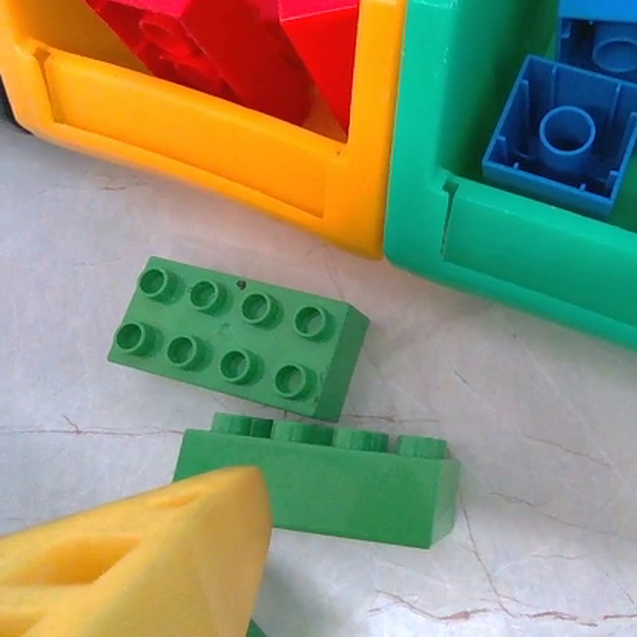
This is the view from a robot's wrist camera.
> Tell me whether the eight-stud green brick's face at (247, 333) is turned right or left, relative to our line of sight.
Left.
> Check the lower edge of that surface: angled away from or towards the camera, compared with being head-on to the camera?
Towards.
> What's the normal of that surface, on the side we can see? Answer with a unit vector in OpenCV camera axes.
[-0.35, -0.26, -0.90]
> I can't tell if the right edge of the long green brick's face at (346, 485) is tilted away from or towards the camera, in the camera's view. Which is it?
Towards.
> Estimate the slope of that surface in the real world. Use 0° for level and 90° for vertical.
1°.
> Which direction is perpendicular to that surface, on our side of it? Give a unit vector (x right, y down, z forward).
[-0.36, -0.20, -0.91]
